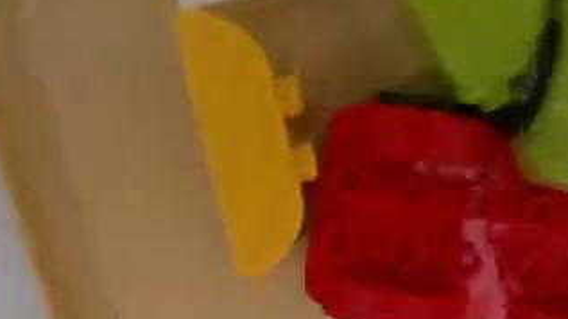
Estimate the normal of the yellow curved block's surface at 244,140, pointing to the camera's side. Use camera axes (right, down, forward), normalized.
(-0.09, 0.08, -0.99)

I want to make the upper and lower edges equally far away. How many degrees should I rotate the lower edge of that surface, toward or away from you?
turn it toward me by 3 deg

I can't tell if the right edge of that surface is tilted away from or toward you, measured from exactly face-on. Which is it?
toward me

